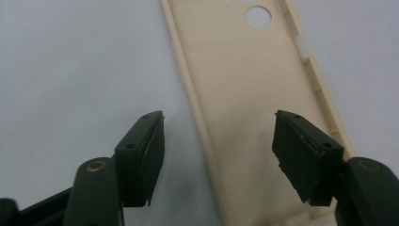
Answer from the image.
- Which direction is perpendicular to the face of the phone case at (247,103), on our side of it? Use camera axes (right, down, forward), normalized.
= [0.09, -0.21, -0.97]
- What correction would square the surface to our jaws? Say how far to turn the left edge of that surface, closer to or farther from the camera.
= Turn it 5° farther from the camera.
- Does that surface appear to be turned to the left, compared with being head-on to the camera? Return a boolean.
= False
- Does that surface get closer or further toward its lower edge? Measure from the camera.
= Closer.
